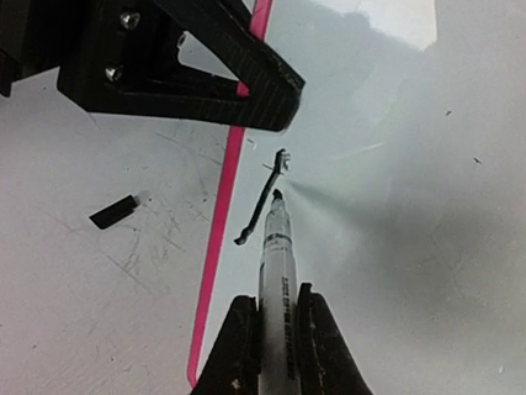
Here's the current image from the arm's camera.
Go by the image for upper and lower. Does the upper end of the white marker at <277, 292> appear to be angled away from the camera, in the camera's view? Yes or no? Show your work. Ends: upper <276, 190>; lower <278, 394>
Axis, lower to upper (right, down, forward): x=0.02, y=-0.49, z=0.87
Result: Yes
